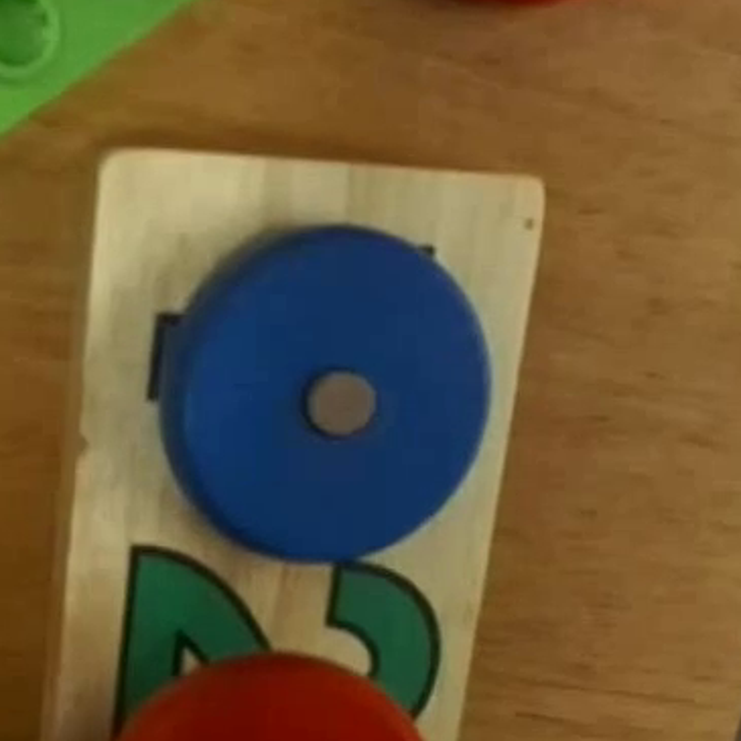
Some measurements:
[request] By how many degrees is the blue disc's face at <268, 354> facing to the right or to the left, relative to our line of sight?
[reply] 15 degrees right.
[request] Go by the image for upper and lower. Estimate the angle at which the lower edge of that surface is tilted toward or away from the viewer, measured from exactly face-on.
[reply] 7 degrees away.
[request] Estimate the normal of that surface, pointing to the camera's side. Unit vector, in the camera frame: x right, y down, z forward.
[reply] (0.31, 0.13, -0.94)
